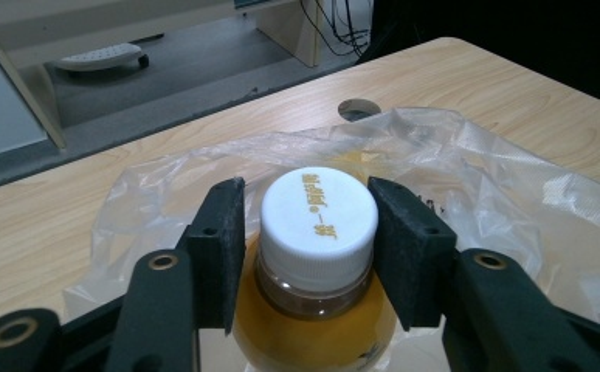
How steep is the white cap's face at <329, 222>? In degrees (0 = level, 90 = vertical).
6°.

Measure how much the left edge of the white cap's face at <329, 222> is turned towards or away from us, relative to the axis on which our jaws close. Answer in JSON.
{"direction": "towards", "degrees": 3}

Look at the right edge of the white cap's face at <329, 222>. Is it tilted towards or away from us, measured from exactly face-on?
Away.

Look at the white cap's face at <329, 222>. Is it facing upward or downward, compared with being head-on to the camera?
Up.

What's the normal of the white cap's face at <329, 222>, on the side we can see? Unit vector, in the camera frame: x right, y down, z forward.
(0.11, -0.71, -0.69)

